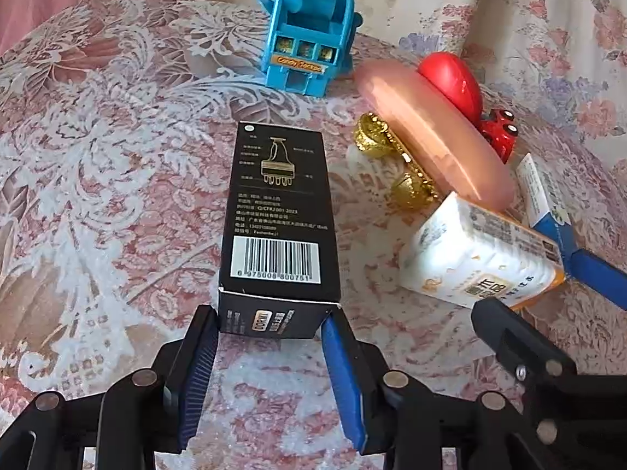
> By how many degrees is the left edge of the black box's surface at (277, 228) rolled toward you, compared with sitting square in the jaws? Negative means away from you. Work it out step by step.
Normal (right, down, forward): [0.23, -0.54, -0.81]
Line between the fingertips: [0.99, 0.00, 0.15]
Result: 6
